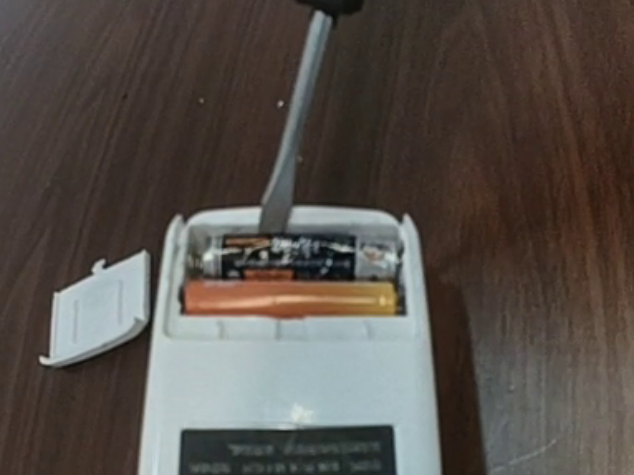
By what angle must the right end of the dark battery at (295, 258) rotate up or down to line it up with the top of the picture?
turn it up by 1°
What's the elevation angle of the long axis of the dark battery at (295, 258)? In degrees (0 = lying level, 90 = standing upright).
27°
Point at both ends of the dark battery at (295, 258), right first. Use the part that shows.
(399, 260) and (191, 257)
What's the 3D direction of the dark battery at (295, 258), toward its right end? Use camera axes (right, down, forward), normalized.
[1.00, 0.02, 0.03]
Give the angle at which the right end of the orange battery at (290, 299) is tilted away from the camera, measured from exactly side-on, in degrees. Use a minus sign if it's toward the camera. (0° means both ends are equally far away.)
2
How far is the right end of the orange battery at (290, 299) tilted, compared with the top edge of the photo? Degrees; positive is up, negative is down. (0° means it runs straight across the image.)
-1
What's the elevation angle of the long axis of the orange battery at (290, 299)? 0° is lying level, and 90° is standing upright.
29°
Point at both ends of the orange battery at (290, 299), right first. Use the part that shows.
(396, 300) and (184, 298)
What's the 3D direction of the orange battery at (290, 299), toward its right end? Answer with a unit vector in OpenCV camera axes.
[1.00, 0.01, 0.07]
